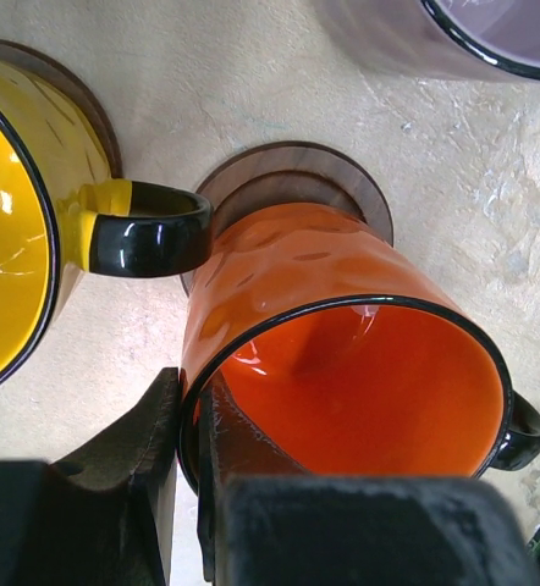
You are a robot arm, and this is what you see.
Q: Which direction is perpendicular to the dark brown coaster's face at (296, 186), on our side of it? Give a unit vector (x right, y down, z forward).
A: [0.14, 0.41, -0.90]
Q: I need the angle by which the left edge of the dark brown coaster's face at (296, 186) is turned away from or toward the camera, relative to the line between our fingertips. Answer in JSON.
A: {"direction": "toward", "degrees": 2}
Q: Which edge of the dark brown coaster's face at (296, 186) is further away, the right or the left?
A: the right edge
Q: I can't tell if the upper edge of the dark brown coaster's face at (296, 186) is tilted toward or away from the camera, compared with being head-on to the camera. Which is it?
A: toward
